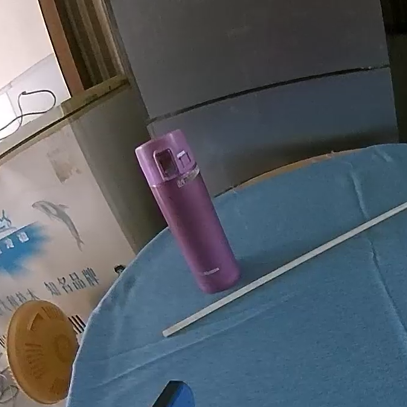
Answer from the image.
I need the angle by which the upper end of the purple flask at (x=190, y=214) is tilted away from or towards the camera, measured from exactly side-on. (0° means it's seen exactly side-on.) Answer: 28 degrees towards
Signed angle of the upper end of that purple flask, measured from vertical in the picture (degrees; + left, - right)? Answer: 24
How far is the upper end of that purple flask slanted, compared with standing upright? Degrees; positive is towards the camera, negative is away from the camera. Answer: 2
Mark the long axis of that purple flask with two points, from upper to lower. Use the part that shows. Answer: (x=157, y=136) and (x=226, y=291)
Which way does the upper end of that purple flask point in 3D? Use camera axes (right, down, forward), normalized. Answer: [-0.35, -0.83, -0.44]
